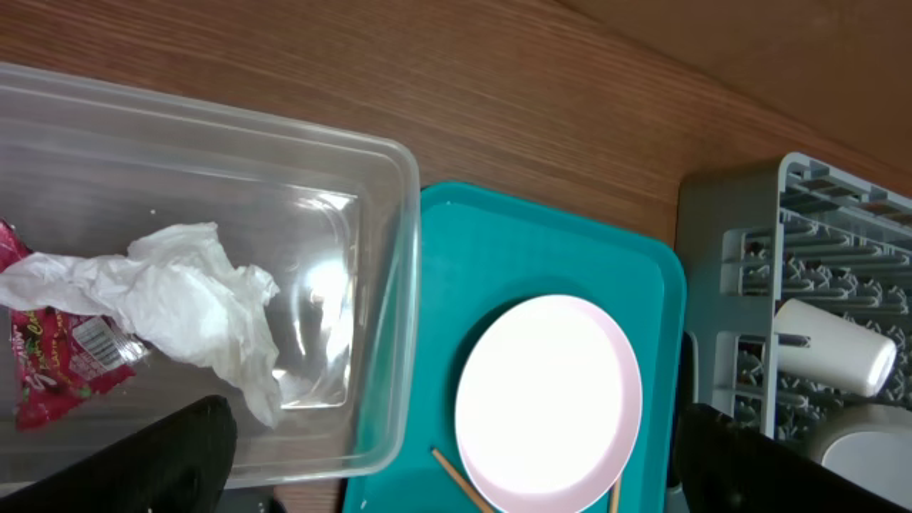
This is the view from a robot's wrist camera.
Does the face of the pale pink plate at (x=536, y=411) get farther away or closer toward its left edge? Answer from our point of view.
closer

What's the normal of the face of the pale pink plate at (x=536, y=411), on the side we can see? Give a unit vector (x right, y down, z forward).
(0.37, -0.06, -0.93)

